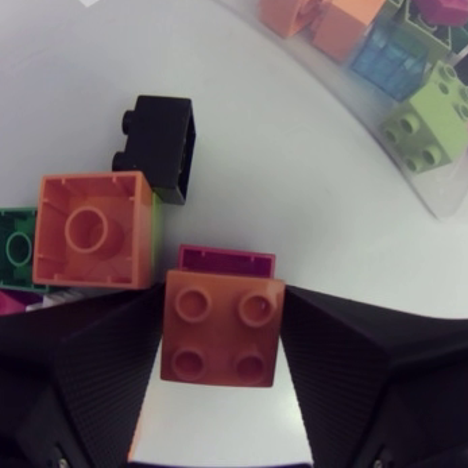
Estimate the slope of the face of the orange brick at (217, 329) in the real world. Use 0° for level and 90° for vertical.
9°
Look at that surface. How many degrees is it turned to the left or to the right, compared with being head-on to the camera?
To the left by 5°
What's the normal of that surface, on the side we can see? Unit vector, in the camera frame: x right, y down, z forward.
[-0.02, 0.05, -1.00]
